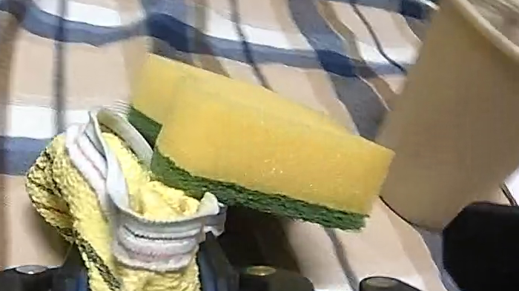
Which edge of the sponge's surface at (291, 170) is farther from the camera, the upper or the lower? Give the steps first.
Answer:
Normal (right, down, forward): (0.50, 0.31, -0.81)
Result: Lower.
